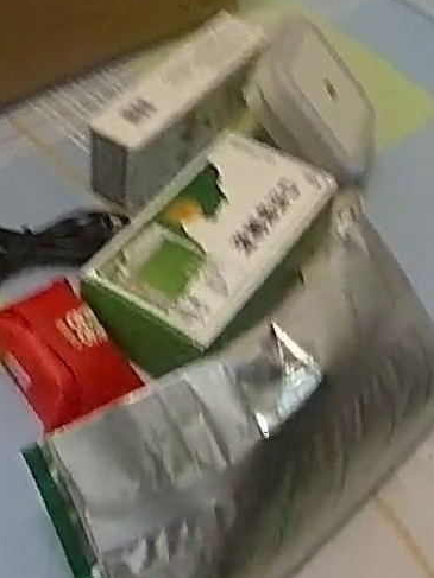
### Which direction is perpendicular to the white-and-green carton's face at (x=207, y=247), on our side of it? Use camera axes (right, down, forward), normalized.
x=0.12, y=-0.69, z=-0.71

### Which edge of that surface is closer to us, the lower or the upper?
Lower.

